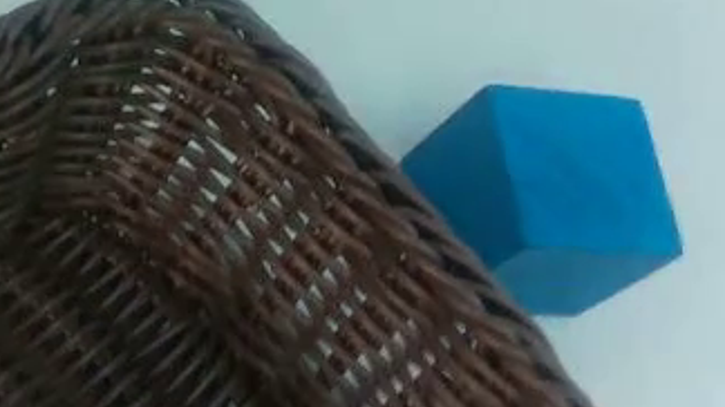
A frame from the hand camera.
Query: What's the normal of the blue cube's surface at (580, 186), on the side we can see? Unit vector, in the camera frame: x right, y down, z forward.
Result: [0.43, -0.42, -0.80]
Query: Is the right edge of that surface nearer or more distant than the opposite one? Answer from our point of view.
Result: More distant.
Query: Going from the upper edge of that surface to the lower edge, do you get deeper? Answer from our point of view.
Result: No.
